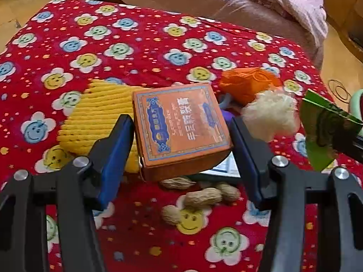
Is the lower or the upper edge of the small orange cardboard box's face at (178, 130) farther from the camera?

the upper edge

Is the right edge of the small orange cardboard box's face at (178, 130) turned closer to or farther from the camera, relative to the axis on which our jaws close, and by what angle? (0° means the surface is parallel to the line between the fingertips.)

5° farther from the camera

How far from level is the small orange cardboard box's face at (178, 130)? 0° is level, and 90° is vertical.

9°

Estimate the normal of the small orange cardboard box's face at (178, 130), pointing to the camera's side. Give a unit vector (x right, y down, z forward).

x=0.10, y=-0.39, z=-0.91

